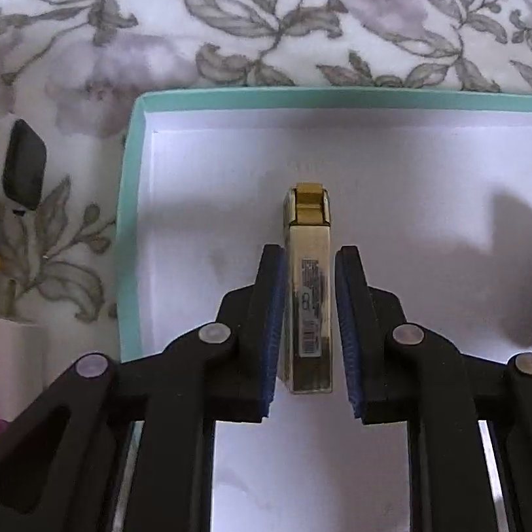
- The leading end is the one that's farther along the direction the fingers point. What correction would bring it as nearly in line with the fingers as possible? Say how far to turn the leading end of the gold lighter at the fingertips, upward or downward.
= turn it downward by 52 deg
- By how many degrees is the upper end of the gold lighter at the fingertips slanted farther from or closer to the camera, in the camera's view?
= farther from the camera by 3 deg
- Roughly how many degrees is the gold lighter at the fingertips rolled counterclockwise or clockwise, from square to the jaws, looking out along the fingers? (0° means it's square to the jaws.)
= 0 deg
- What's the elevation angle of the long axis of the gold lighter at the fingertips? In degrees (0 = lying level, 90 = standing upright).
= 0 deg
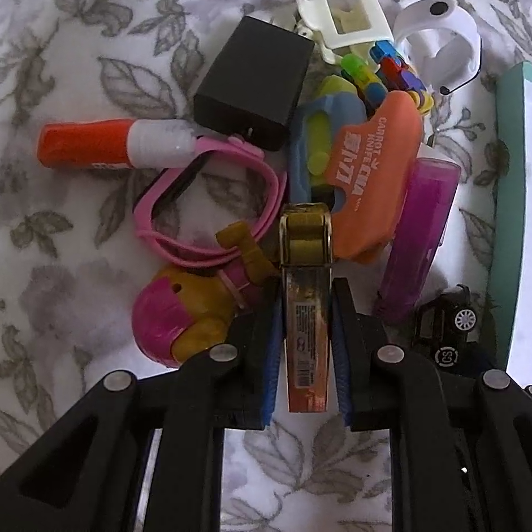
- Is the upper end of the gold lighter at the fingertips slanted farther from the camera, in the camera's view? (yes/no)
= no
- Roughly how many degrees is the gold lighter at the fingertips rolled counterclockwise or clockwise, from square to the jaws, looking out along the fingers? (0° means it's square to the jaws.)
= counterclockwise by 1 deg
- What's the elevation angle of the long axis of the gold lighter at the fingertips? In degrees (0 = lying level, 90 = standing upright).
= 21 deg
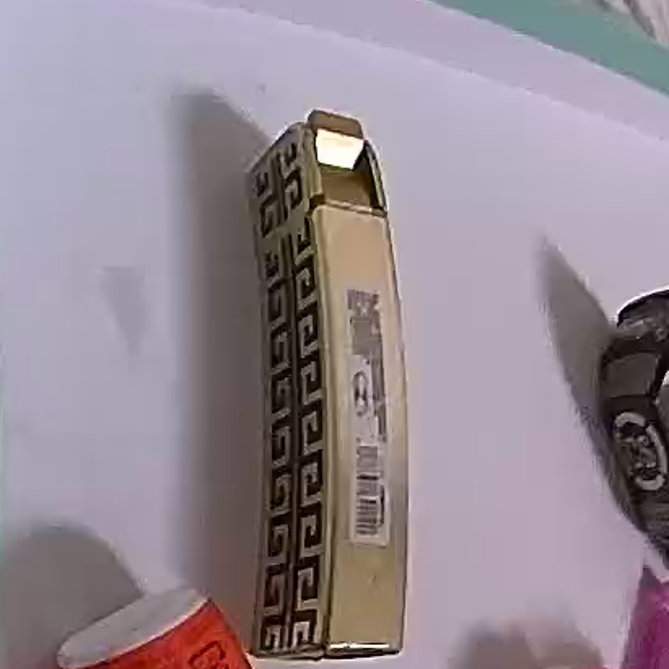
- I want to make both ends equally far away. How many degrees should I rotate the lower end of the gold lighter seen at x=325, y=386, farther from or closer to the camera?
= turn it farther from the camera by 17 deg
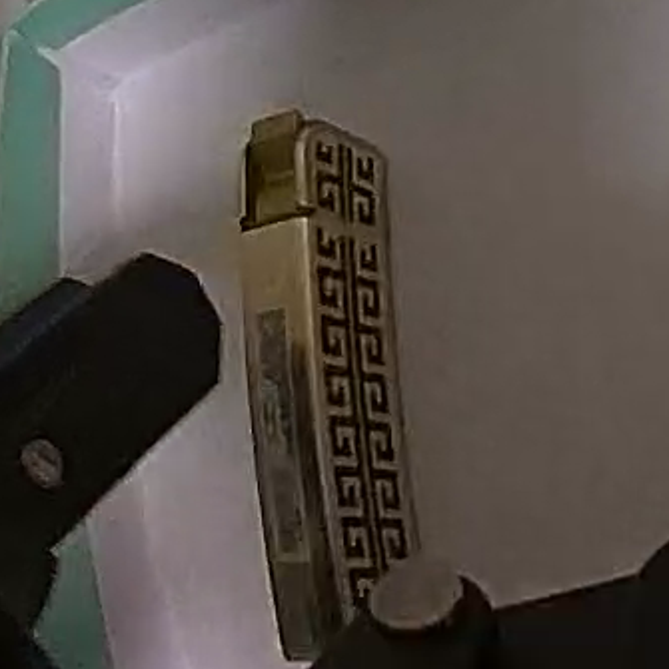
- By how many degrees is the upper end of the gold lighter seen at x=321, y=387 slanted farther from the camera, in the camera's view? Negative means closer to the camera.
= 9
